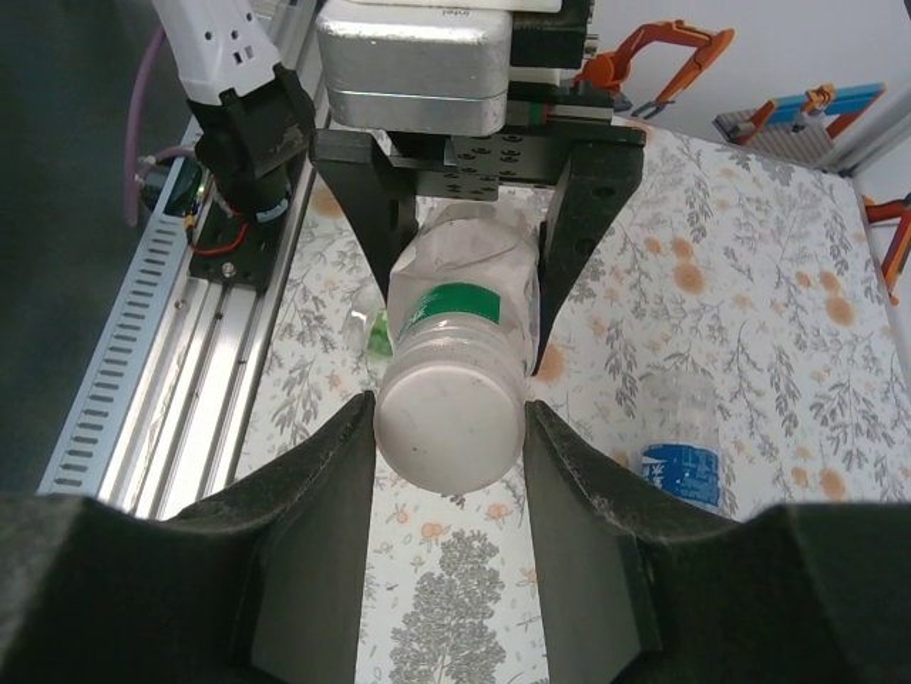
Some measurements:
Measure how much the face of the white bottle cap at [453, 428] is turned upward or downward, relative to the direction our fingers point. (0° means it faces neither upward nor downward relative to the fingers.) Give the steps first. Normal (right, down, forward): x=-0.06, y=0.39, z=-0.92
Fingers: x=0.01, y=-0.77, z=0.64
Result: upward by 27°
